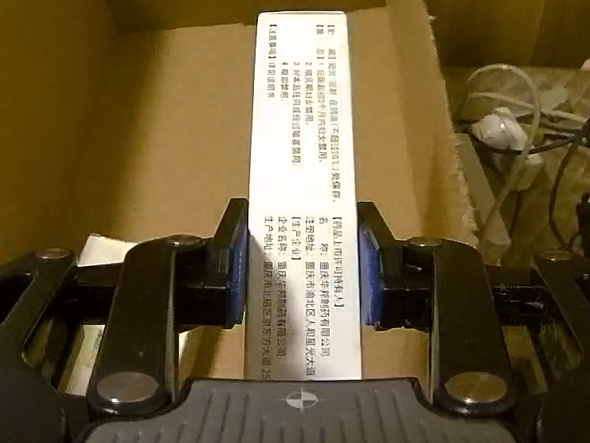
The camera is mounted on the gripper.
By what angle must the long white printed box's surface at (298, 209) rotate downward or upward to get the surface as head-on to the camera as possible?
Turn it downward by 19°
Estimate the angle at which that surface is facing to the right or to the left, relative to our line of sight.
0°
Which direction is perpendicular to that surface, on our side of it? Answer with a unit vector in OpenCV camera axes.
[0.00, -0.31, -0.95]
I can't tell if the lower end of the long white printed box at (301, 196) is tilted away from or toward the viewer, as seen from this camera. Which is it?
Toward the viewer
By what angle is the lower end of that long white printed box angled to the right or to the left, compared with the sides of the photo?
To the right by 1°
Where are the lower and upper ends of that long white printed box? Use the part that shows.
(305, 380) and (297, 12)
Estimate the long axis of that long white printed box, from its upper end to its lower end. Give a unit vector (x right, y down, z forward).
[0.02, 0.95, -0.31]
